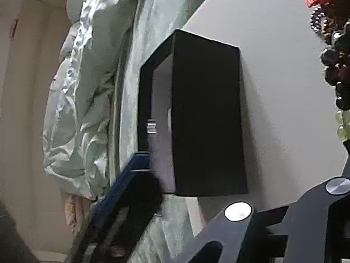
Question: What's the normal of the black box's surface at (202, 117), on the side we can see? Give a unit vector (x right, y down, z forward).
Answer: x=0.36, y=-0.14, z=-0.92

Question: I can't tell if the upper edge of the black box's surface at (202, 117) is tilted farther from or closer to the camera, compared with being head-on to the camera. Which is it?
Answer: farther from the camera

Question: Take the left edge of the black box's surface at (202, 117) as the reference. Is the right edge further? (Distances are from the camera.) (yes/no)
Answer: yes

